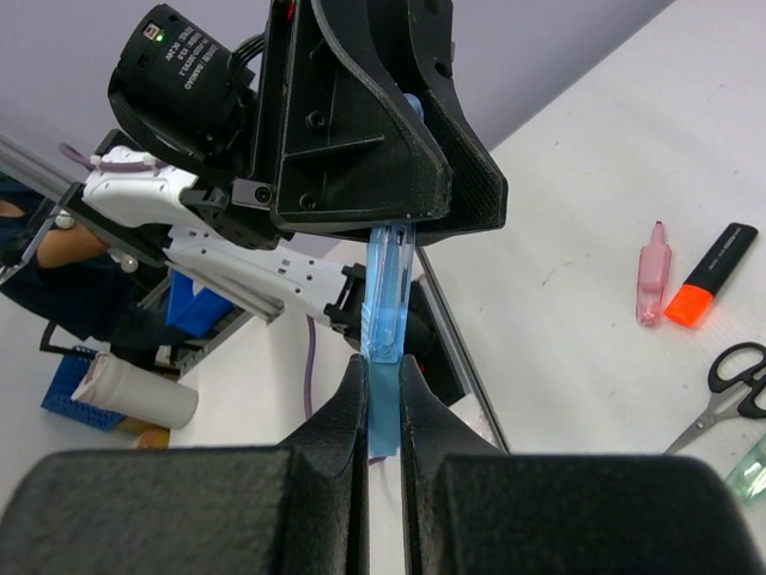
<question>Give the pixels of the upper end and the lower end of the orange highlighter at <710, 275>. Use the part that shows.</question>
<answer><746, 224> and <677, 321></answer>
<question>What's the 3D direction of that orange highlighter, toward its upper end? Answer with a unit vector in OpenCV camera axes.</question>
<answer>[0.60, -0.80, 0.03]</answer>
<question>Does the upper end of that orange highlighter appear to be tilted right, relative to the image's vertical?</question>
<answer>yes</answer>
